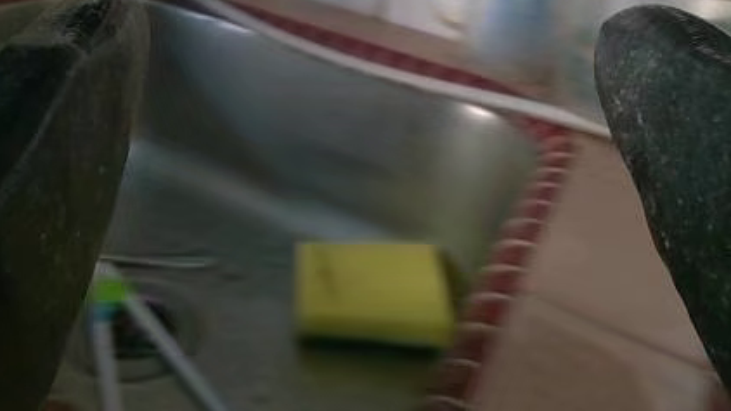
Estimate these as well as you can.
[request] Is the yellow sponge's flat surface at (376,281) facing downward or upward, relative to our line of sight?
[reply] Upward.
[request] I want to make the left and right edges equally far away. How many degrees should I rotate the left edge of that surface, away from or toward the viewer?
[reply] Turn it 6 deg away from the viewer.
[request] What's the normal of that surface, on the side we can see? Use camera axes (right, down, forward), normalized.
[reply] [0.06, -0.78, -0.62]
